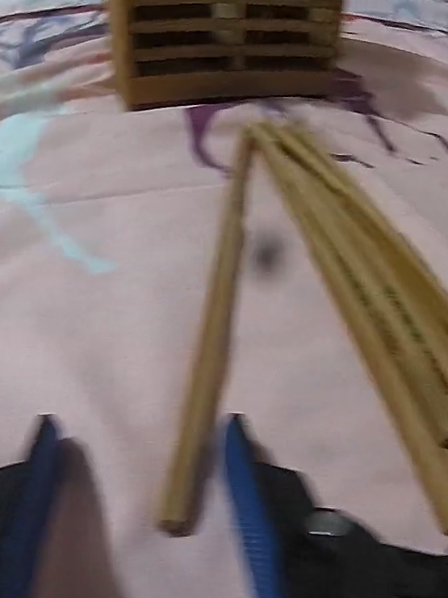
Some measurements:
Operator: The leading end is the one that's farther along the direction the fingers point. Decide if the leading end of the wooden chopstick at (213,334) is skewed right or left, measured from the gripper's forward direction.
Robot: Right.
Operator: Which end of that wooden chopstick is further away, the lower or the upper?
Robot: The upper end.
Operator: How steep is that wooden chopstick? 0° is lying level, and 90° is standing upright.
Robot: 1°.
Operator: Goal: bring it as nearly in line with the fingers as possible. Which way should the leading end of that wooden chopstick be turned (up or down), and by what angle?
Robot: Turn it 29° down.
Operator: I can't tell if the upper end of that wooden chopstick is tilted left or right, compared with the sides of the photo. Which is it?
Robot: Right.
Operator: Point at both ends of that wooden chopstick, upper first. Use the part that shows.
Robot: (245,132) and (174,534)
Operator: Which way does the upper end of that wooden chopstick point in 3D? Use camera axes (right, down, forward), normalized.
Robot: x=0.11, y=-0.67, z=0.73
